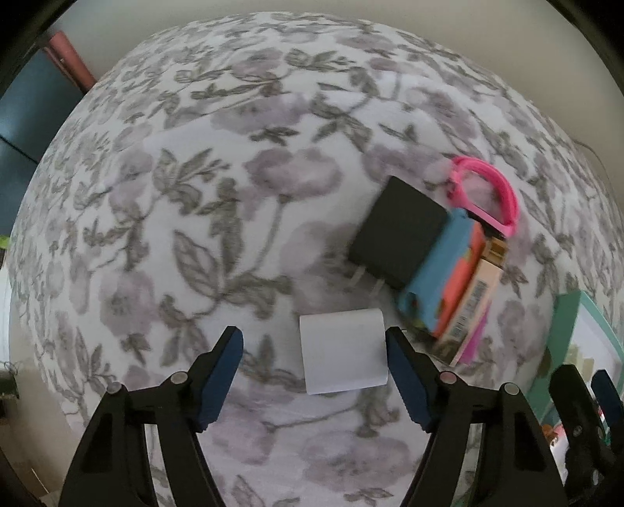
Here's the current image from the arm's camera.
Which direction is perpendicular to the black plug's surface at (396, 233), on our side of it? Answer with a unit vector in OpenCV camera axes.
[-0.15, -0.19, -0.97]
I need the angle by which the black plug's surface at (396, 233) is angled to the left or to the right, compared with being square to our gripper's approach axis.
To the left by 10°
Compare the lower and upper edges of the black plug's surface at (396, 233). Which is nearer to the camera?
The lower edge
